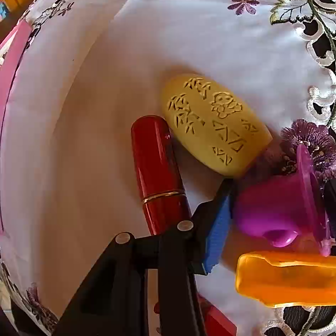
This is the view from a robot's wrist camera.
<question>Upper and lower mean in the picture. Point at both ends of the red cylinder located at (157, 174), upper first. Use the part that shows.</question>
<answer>(148, 115) and (172, 231)</answer>
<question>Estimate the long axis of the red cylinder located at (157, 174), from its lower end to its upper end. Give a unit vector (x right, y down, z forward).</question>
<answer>x=-0.20, y=-0.94, z=0.29</answer>
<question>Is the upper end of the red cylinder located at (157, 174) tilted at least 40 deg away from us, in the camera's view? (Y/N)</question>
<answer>N</answer>
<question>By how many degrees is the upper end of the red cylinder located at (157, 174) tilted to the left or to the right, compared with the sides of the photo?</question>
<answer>12 deg left.</answer>
